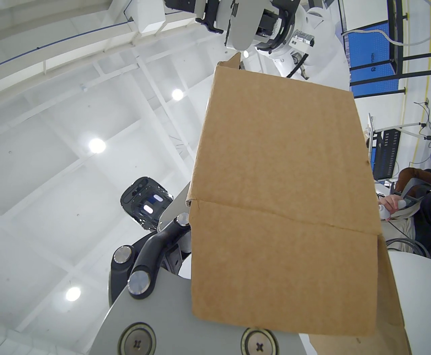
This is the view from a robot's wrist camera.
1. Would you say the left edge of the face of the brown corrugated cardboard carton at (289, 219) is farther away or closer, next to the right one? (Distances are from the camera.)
Closer
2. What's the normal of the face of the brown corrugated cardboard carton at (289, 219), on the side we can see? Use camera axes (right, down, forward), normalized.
x=0.08, y=-0.28, z=-0.96
